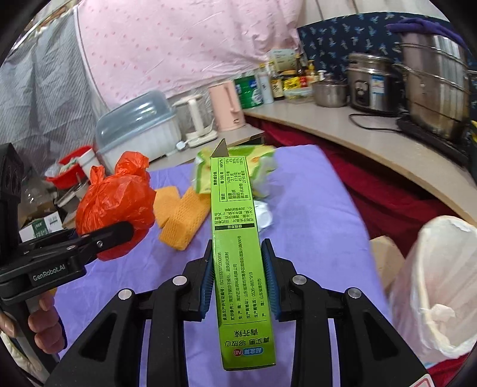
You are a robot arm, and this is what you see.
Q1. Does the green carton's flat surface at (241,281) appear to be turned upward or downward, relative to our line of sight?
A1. up

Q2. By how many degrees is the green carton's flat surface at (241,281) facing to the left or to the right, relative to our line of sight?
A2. 2° right

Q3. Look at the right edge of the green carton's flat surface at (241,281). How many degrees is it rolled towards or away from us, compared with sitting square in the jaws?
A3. 2° away

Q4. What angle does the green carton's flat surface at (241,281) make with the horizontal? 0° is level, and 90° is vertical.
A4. 21°

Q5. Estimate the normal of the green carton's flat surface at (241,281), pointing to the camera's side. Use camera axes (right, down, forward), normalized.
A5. (0.03, -0.60, -0.80)

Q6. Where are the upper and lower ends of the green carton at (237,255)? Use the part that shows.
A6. (227,139) and (249,368)

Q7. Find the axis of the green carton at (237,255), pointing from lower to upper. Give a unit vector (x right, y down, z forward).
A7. (-0.09, -0.81, 0.59)

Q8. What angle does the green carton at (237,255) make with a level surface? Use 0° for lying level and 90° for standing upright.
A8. 17°

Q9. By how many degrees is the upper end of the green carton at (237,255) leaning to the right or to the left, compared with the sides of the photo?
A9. 5° left

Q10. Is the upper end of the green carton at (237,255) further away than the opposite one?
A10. yes

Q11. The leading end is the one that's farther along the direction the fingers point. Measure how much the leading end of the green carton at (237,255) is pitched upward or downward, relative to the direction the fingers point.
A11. 41° up

